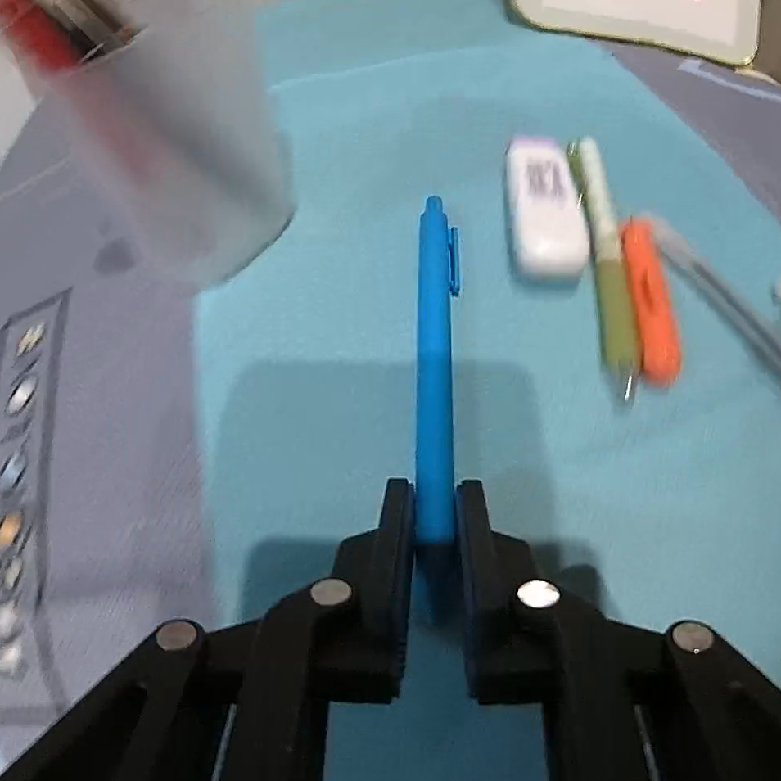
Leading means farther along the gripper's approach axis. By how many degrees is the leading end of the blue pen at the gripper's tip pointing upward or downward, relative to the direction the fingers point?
42° upward.
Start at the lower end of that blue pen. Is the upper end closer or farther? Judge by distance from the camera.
Farther.
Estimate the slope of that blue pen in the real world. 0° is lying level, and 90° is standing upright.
3°.
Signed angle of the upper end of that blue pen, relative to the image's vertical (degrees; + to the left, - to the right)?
-1
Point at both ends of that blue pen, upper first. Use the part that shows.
(437, 196) and (433, 620)
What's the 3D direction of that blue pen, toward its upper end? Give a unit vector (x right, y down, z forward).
x=0.06, y=-0.86, z=0.51
